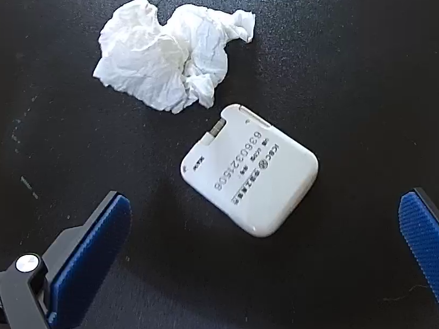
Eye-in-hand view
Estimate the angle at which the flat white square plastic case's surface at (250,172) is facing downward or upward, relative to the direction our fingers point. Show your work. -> Normal (right, down, forward): [-0.21, -0.19, -0.96]
Fingers: [0.12, -0.43, 0.89]
Result: up by 36°
